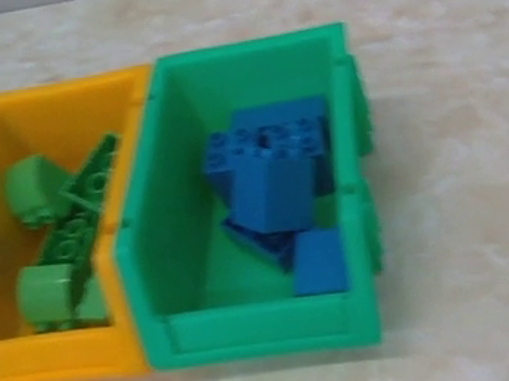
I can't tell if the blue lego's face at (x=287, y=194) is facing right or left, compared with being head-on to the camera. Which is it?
Right
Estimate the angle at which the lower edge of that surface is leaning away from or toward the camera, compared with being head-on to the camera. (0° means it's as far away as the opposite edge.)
Away from the camera by 4°
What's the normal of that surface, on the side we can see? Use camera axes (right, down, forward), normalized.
x=0.52, y=0.04, z=-0.85
